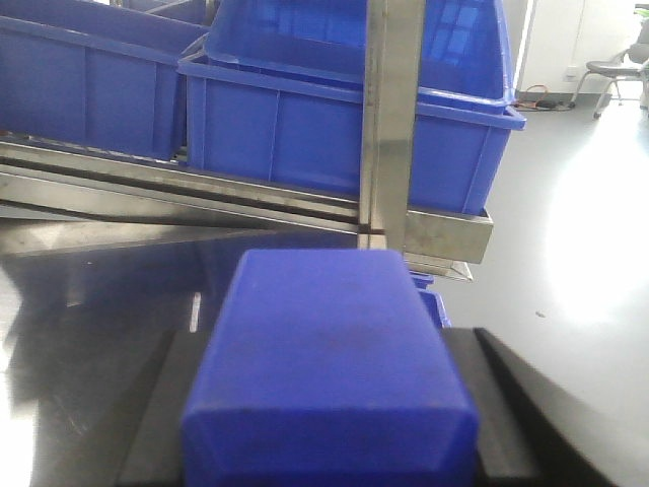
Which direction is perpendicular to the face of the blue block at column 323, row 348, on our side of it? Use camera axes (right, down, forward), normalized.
(-0.02, -0.91, -0.42)
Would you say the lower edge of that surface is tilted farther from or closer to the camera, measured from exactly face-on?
Closer.
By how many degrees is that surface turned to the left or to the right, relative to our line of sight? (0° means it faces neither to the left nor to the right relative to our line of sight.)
Left by 2 degrees.
